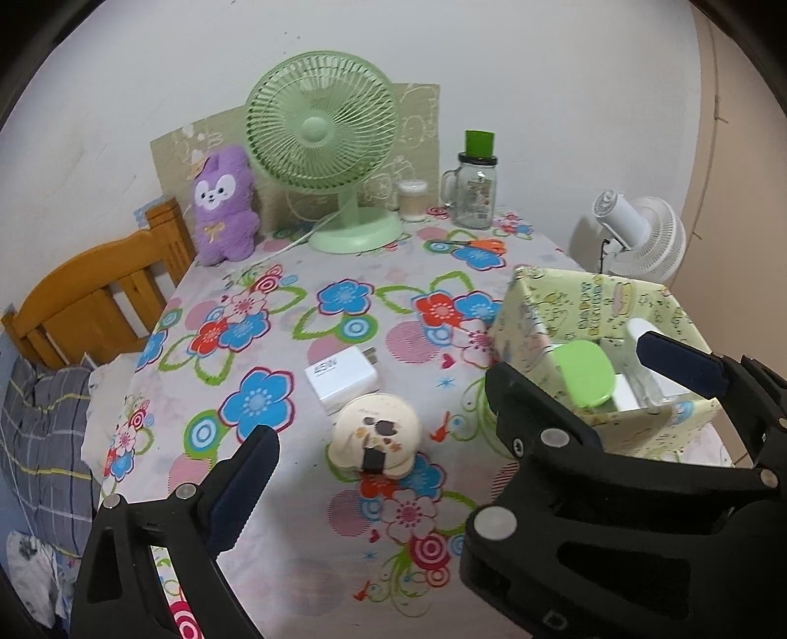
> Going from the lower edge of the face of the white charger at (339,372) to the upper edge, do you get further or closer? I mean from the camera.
Further
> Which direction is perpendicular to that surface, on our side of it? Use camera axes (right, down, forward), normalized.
(-0.04, -0.74, -0.68)
